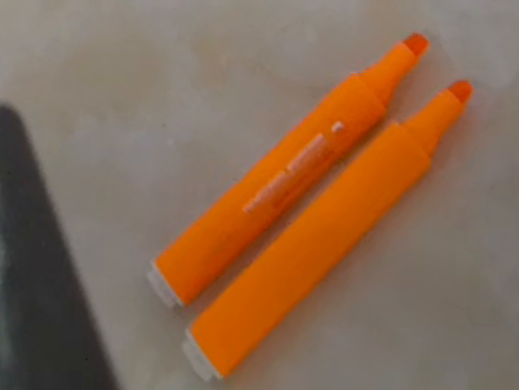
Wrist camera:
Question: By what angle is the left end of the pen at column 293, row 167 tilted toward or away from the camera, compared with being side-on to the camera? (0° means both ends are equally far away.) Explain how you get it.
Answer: Ends: left column 159, row 297; right column 425, row 38
Axis, right to left (right, down, forward): (-0.76, 0.65, 0.00)
Result: Toward by 2 degrees.

